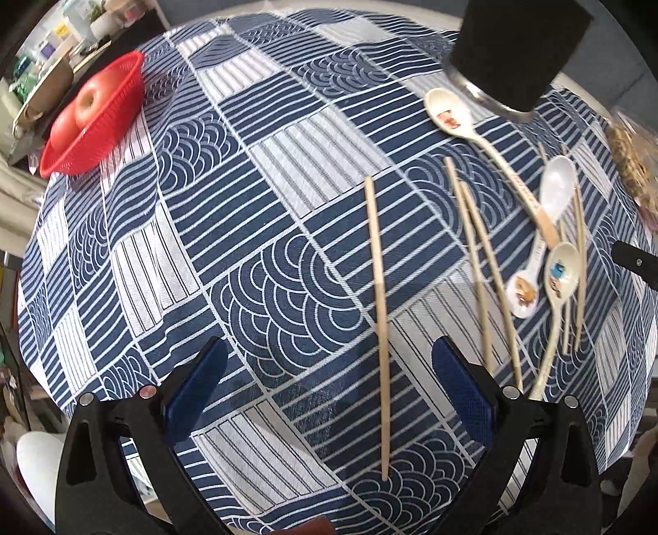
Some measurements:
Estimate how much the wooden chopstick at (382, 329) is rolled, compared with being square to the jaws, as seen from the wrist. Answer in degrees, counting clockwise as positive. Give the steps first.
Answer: Ends: upper (367, 176); lower (384, 480)
Axis, lower to upper (right, down, forward): x=-0.05, y=-0.98, z=0.19
Fingers: x=-0.01, y=-0.26, z=0.96
Result: -4
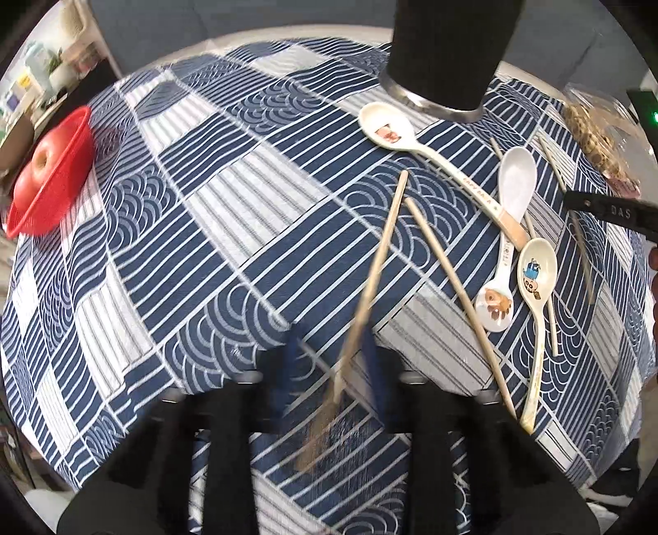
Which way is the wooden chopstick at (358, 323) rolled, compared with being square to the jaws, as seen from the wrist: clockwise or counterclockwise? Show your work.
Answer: Ends: upper (404, 169); lower (301, 471)
Axis, lower to upper (right, down, forward): x=0.34, y=-0.89, z=0.30
Fingers: x=-0.01, y=-0.26, z=0.96
Result: Clockwise
